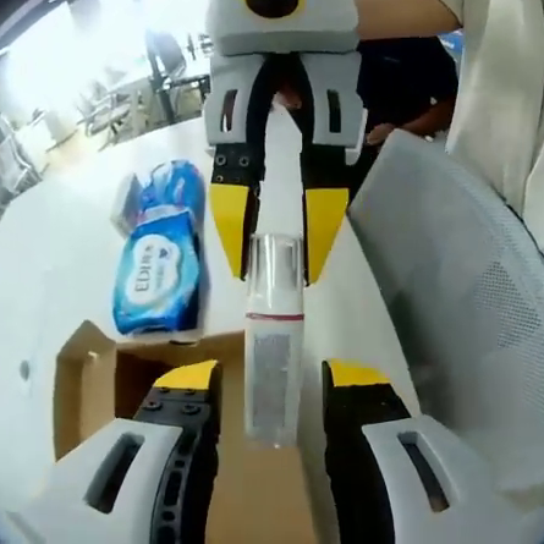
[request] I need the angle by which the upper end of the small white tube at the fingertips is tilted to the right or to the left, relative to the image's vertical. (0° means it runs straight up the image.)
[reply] 0°
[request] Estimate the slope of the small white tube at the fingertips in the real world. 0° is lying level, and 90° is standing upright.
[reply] 26°
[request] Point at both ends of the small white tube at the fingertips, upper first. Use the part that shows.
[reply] [273, 235] and [274, 445]
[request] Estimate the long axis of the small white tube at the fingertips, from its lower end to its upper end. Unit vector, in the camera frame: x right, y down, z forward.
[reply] [0.00, -1.00, 0.09]
